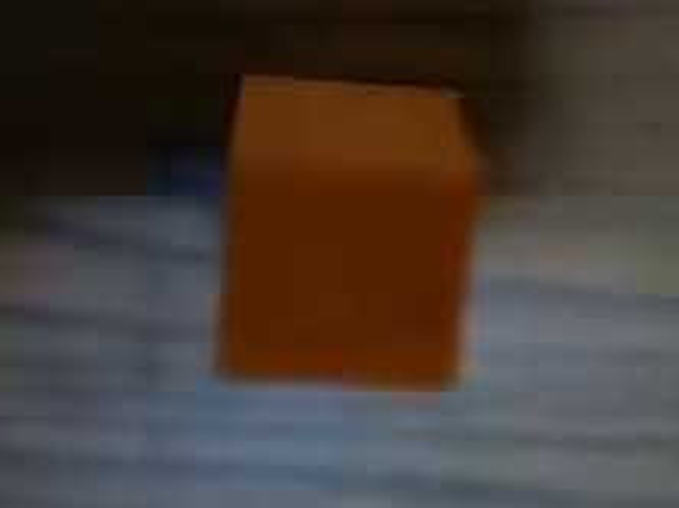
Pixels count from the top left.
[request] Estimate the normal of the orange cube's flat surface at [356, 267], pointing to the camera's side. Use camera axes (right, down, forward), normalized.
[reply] [0.04, 0.41, -0.91]
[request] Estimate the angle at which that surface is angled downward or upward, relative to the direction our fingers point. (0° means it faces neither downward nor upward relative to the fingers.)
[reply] 19 deg up.
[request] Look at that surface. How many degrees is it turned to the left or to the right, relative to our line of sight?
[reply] 4 deg right.
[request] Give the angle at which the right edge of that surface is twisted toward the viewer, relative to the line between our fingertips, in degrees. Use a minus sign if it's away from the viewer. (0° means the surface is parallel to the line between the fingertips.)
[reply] -5
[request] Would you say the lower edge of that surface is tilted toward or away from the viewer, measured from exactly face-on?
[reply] Away.
